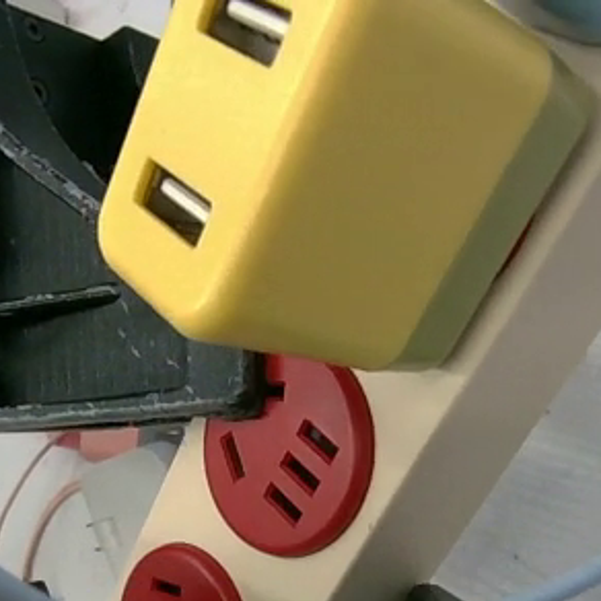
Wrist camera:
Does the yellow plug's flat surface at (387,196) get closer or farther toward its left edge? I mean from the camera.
Closer
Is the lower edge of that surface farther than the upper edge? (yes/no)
Yes
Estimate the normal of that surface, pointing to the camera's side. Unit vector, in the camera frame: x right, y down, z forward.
x=0.53, y=0.44, z=-0.72
